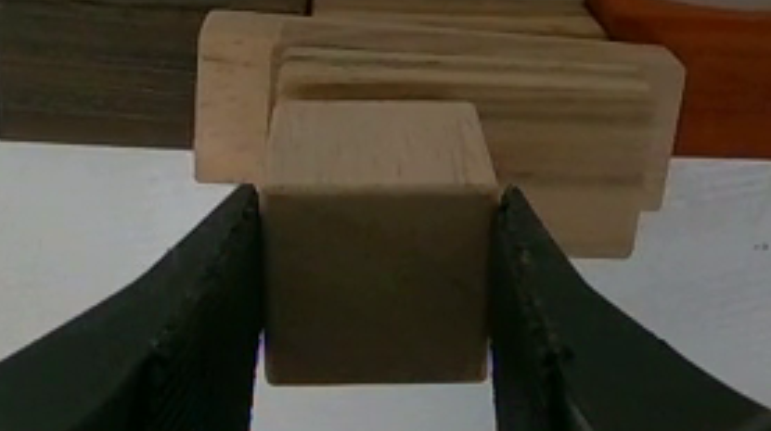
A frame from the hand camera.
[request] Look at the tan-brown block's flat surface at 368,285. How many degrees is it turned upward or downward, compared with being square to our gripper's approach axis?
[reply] up by 31°
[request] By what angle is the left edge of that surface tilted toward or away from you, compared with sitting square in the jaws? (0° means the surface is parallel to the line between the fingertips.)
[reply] toward by 3°
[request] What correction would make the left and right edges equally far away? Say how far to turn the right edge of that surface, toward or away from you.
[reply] 0°
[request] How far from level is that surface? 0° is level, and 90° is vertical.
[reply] 1°
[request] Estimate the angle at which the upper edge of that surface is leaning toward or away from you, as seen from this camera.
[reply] toward by 30°
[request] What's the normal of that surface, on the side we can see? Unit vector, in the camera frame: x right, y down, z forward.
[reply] (0.02, 0.44, -0.90)
